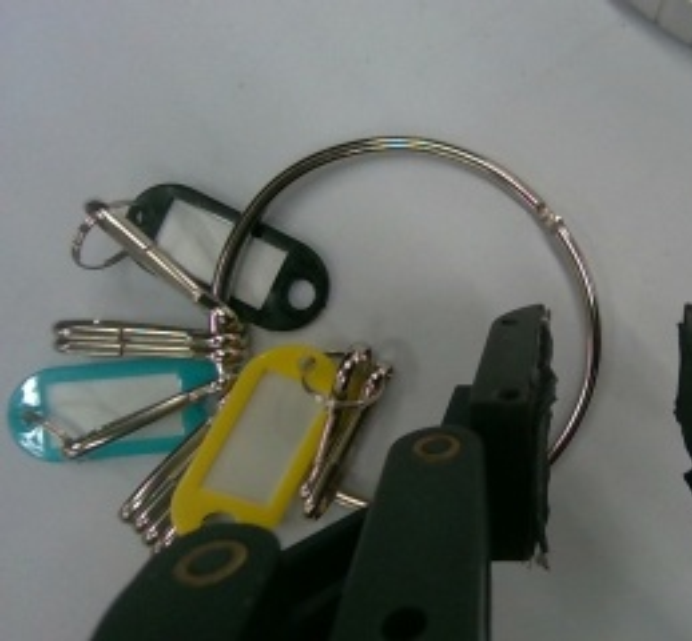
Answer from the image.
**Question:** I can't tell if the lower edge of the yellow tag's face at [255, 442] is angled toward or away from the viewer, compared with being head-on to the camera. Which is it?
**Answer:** away

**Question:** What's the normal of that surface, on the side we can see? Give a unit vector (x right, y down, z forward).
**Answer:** [0.02, 0.10, -0.99]

